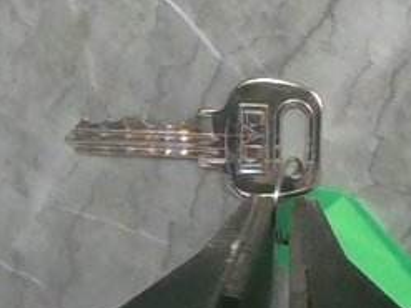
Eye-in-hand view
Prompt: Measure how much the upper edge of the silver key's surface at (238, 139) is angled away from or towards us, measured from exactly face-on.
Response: towards us by 12 degrees

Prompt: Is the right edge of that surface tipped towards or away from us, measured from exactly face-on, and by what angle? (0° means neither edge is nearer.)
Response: towards us by 6 degrees

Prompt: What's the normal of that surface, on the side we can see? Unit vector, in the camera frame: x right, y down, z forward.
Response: (-0.15, 0.22, -0.96)

